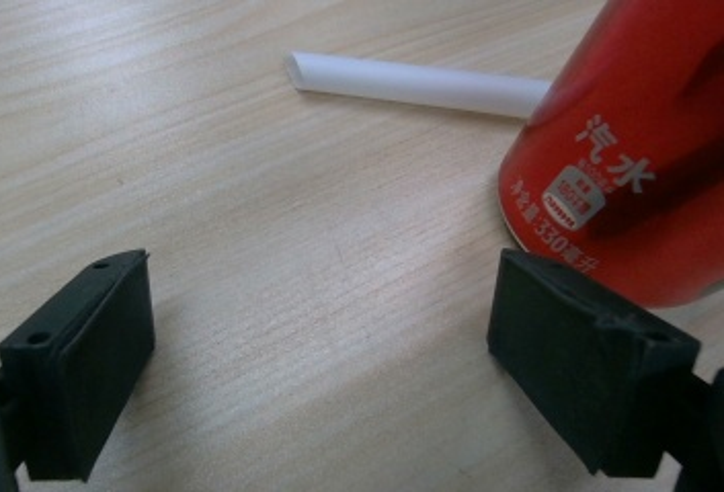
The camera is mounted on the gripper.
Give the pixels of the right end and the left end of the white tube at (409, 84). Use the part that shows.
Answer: (543, 102) and (287, 68)
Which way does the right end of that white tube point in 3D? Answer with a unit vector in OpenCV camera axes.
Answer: x=0.98, y=0.15, z=0.10
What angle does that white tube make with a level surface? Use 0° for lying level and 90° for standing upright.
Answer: 0 degrees
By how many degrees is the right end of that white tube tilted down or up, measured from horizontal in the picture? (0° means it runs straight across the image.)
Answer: 8 degrees down
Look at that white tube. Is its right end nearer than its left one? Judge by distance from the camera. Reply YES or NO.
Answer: NO
